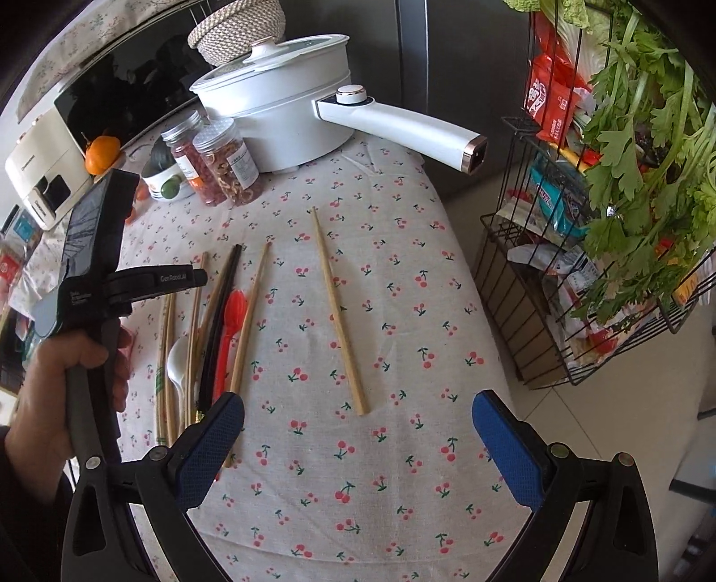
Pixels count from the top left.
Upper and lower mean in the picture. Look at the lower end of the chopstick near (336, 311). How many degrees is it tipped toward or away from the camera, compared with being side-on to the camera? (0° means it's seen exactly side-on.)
34° toward the camera
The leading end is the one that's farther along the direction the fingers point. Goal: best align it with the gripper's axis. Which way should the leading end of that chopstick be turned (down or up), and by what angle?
turn it 48° down
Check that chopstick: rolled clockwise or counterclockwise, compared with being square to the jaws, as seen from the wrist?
counterclockwise
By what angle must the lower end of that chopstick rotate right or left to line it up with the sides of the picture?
turn it 14° left
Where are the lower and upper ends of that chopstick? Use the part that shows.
(362, 414) and (312, 207)
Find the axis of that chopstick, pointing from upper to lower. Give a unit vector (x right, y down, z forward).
x=0.24, y=0.82, z=-0.52
